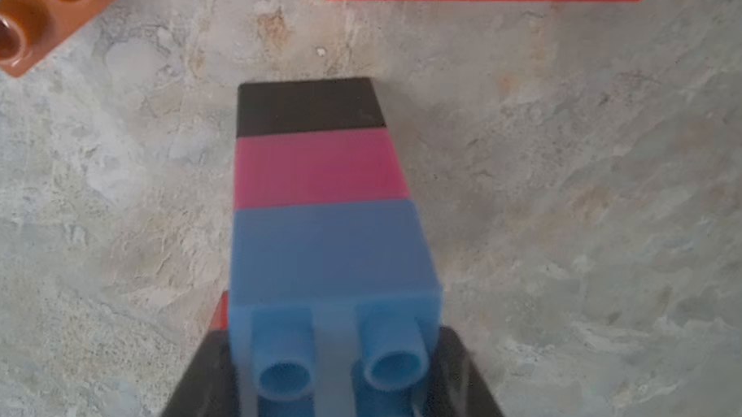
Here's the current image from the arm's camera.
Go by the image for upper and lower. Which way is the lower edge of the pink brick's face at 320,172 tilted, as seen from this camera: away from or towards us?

towards us

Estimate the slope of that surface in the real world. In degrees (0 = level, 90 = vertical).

89°

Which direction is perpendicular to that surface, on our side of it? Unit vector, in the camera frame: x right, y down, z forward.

[0.02, -0.71, -0.70]

